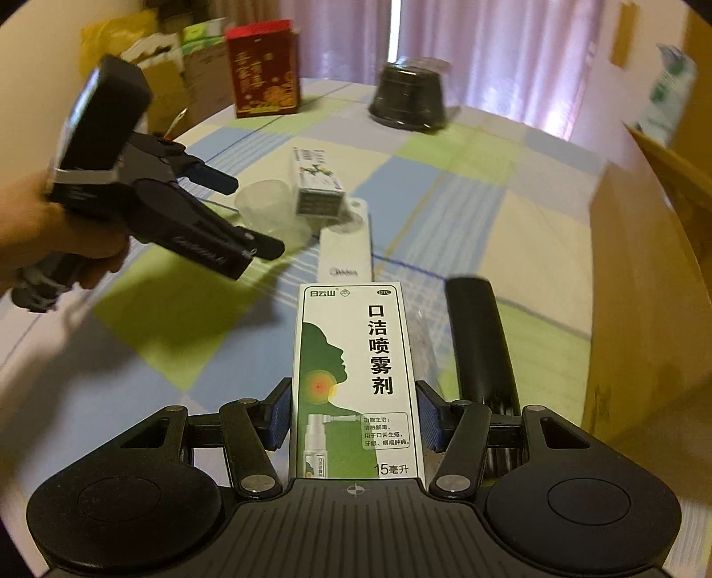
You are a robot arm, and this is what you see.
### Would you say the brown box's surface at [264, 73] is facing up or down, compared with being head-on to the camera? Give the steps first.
Normal (right, down, forward): (-0.01, 0.77, -0.64)
Result: down

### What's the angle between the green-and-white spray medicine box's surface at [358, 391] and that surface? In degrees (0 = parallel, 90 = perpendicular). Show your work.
Normal (right, down, forward): (-0.02, -0.62, -0.78)
Other normal: (-0.01, 0.77, -0.64)
Result: 89 deg

